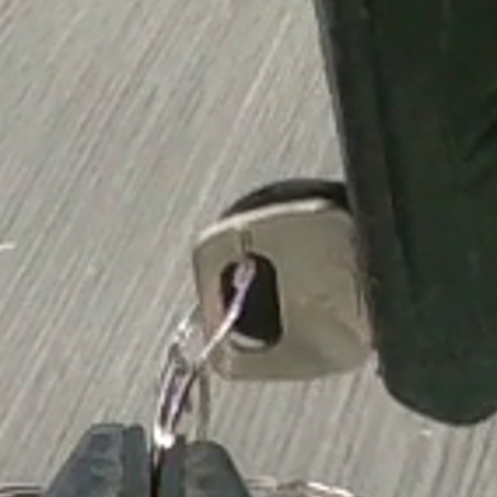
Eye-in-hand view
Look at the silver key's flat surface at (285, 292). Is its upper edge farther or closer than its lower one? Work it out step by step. Normal (right, down, forward): x=-0.01, y=0.58, z=-0.81
Result: Closer
